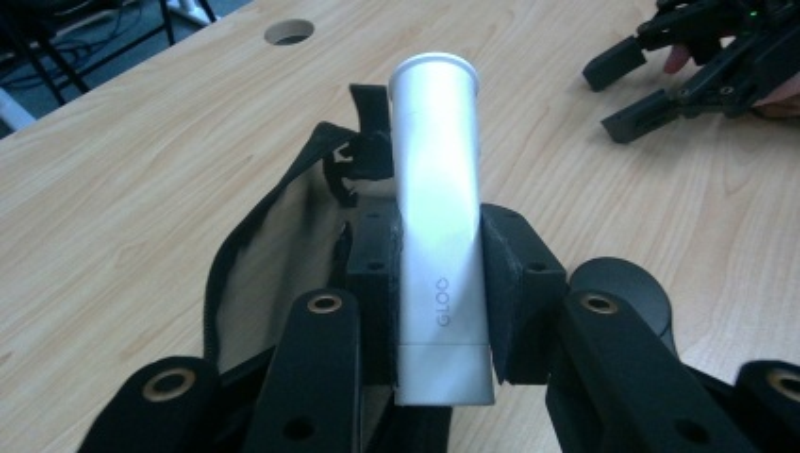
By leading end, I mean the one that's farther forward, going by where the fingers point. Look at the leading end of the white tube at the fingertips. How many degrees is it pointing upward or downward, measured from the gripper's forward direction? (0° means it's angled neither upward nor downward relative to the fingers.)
up by 52°
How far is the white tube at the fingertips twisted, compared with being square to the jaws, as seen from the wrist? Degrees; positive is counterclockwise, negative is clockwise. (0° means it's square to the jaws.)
2
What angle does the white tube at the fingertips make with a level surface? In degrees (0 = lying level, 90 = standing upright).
16°
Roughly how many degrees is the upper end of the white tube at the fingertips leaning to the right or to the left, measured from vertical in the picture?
left by 3°
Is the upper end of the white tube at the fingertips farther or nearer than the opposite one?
farther
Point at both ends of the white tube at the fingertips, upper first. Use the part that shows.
(428, 53) and (449, 404)
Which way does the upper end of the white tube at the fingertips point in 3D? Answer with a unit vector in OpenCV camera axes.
(-0.02, -0.94, 0.35)
